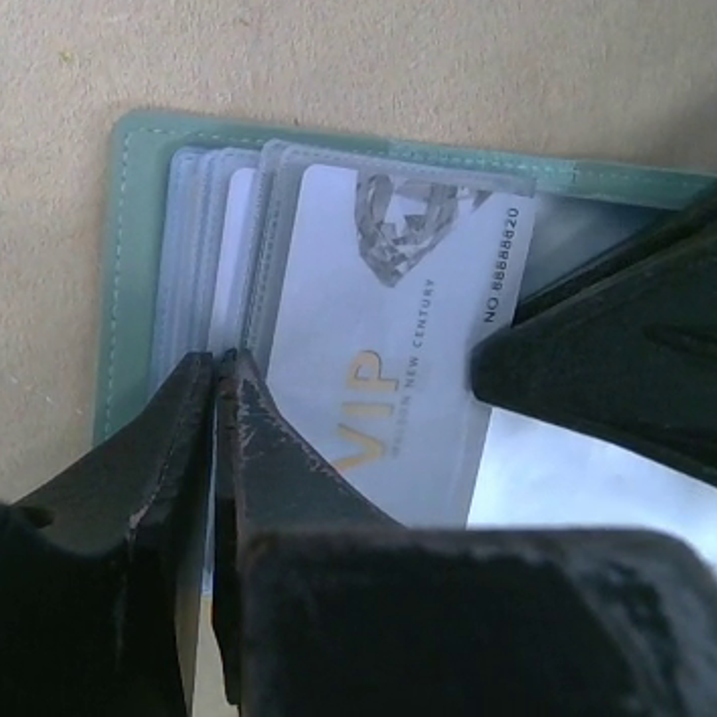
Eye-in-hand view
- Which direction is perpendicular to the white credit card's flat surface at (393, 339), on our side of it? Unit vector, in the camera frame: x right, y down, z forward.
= (0.37, 0.35, -0.86)
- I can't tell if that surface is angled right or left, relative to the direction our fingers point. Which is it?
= right
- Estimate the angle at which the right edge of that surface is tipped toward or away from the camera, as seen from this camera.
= 26° away
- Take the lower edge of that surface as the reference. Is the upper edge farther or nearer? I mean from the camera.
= nearer
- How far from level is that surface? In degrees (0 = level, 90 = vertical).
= 1°
